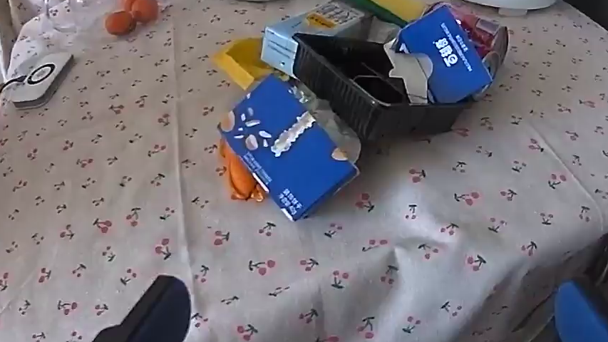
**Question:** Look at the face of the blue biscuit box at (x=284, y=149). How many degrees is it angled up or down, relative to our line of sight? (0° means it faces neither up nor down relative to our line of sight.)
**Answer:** 3 degrees up

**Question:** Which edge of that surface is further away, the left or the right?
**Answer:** the left edge

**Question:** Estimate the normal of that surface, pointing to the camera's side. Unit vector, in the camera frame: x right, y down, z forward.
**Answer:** x=-0.24, y=-0.01, z=-0.97

